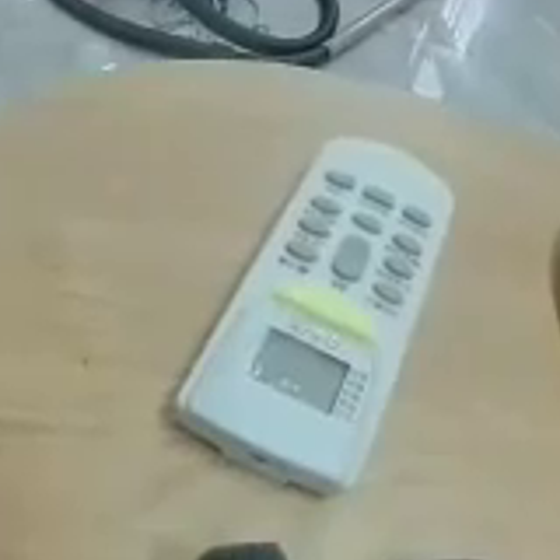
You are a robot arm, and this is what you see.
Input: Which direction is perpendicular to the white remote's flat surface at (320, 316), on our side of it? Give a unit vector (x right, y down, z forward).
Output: x=0.20, y=-0.56, z=-0.81
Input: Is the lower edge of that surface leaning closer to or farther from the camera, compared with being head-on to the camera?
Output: closer
